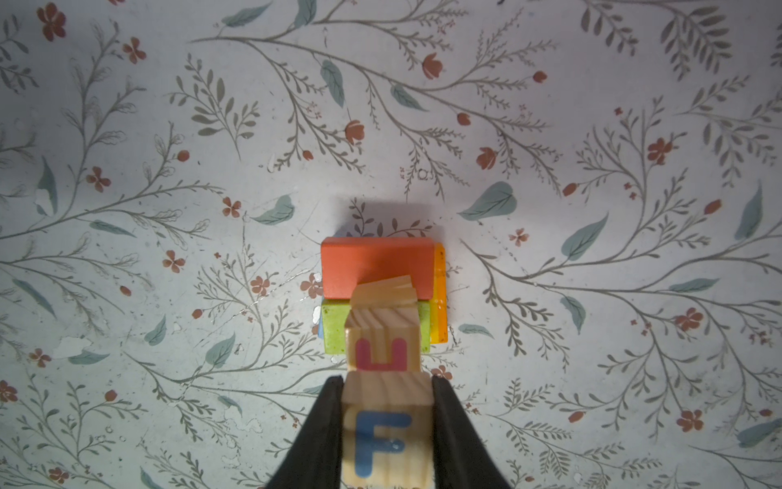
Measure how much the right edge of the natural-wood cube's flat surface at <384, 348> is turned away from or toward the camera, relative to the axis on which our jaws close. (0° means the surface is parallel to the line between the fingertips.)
Toward by 1 degree
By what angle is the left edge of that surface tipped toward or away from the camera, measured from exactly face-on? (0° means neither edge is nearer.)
Away by 1 degree
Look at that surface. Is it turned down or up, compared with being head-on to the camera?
Down
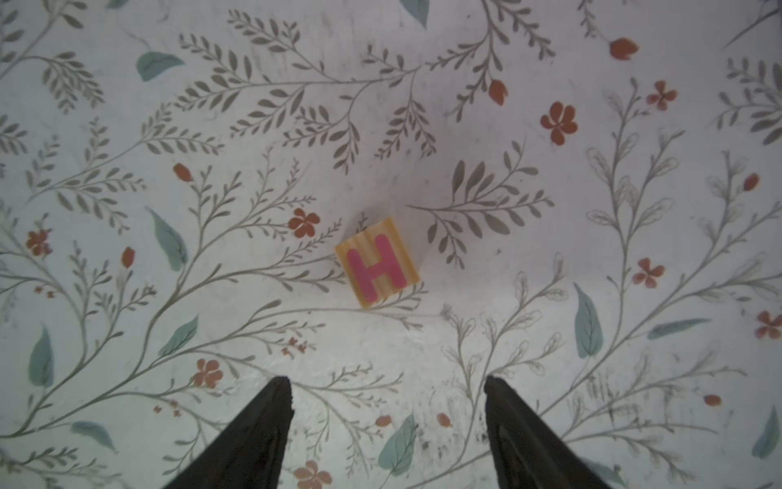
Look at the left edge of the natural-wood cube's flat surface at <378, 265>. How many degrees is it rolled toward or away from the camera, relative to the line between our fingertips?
Away by 3 degrees
